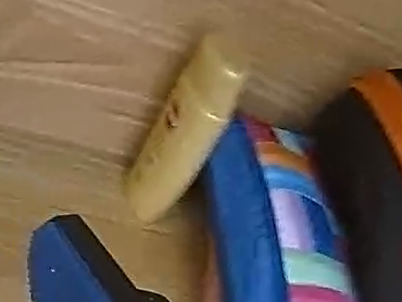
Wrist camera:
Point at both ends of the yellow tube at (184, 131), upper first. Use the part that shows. (228, 41) and (134, 219)
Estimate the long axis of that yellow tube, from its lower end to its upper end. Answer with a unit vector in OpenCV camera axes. x=0.45, y=-0.75, z=-0.48
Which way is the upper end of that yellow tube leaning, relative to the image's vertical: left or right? Right
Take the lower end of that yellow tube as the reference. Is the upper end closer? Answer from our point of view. Yes
